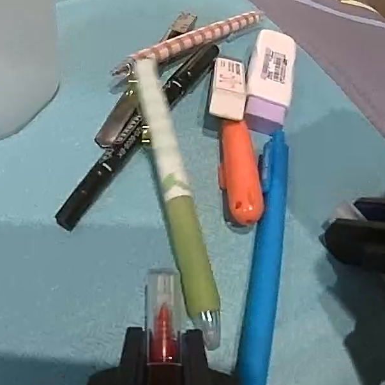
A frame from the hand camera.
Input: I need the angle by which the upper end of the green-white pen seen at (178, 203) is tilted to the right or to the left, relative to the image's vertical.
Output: left by 14 degrees
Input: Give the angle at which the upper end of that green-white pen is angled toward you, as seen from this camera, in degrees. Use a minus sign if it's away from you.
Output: -31
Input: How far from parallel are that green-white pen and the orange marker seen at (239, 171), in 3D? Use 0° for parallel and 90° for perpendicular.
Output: 14 degrees
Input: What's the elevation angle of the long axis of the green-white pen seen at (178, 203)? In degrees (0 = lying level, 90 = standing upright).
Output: 5 degrees
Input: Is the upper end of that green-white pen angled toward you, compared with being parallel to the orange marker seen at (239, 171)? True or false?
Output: true
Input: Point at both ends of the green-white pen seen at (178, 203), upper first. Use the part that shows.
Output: (141, 59) and (214, 348)
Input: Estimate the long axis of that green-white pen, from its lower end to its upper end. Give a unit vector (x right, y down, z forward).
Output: [-0.23, -0.86, 0.46]
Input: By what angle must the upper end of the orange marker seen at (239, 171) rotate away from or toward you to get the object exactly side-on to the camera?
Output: turn it toward me by 40 degrees
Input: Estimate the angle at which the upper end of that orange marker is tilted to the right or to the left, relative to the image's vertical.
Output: left by 8 degrees
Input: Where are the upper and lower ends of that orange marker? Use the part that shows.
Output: (231, 118) and (246, 225)
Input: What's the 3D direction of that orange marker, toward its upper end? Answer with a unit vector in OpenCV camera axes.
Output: [-0.04, -0.80, 0.60]
